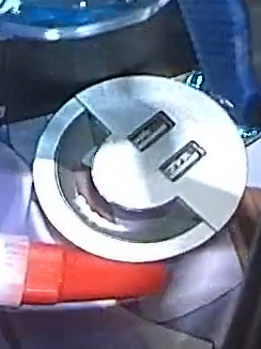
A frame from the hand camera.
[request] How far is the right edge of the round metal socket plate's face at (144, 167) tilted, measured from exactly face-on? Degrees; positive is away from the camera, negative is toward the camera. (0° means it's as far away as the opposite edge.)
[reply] 11
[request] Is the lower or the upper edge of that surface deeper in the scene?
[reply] upper
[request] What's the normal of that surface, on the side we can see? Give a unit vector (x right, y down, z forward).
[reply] [0.17, -0.28, -0.94]
